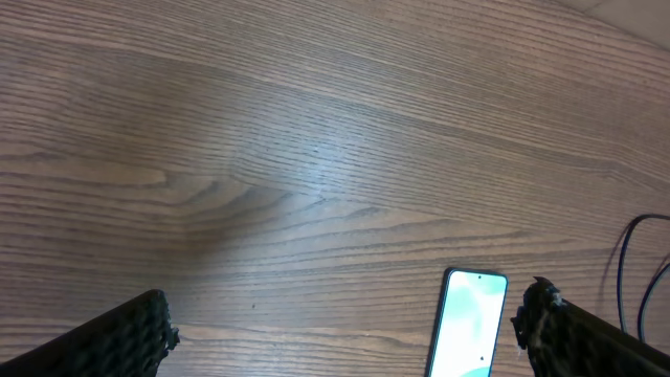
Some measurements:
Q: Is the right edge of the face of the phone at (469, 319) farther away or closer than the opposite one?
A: Farther away
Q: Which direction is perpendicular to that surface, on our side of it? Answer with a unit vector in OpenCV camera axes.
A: (0.25, 0.06, -0.97)
